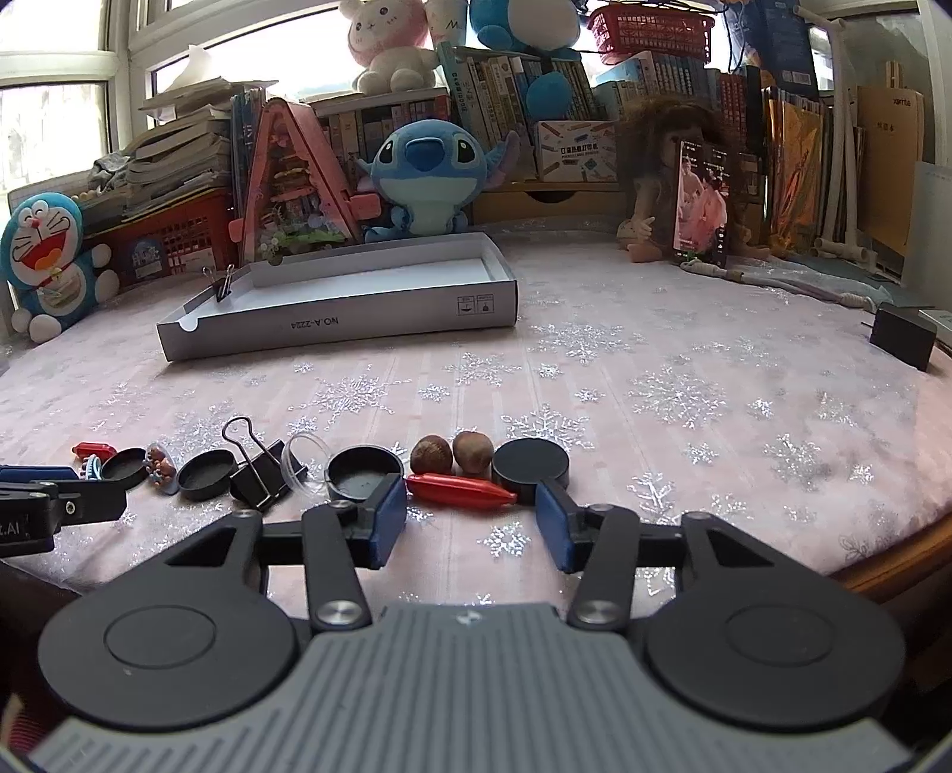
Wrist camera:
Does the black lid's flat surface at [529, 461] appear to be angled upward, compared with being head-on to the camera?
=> Yes
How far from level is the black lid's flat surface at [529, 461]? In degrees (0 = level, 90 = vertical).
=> 2 degrees
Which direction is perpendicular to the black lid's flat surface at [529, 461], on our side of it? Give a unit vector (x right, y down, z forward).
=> x=-0.05, y=-0.88, z=-0.47
